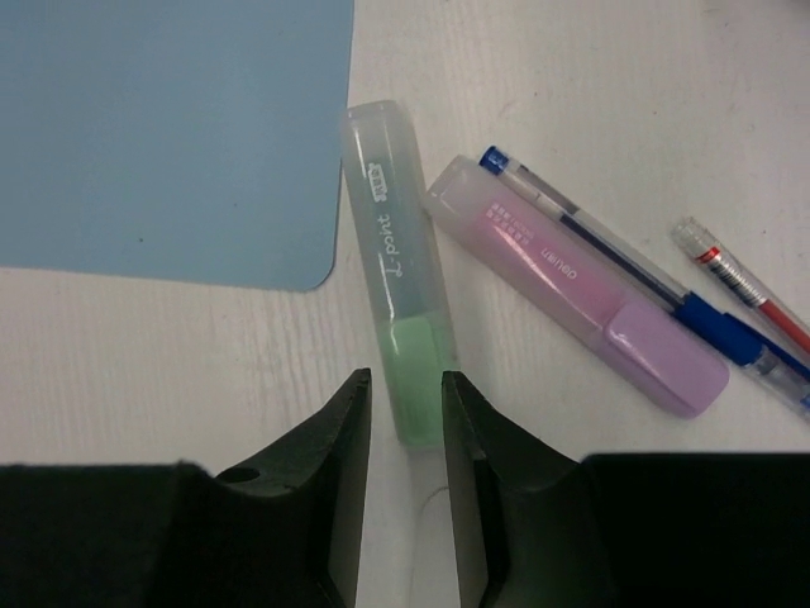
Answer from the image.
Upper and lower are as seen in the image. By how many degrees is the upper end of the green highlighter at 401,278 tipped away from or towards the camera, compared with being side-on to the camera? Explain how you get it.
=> Ends: upper 370,102; lower 432,448
Axis, lower to upper (right, down, forward): (-0.17, -0.98, 0.06)
Result: 7 degrees away
